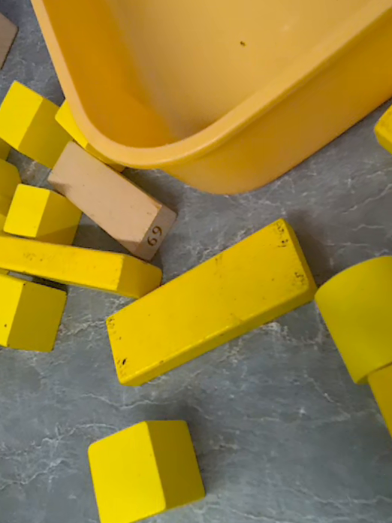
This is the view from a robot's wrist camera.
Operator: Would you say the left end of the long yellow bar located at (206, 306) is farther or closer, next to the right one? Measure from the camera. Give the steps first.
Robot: Ends: left (109, 360); right (303, 251)
Axis, right to left (right, down, forward): x=-0.83, y=0.46, z=0.32
Result: farther
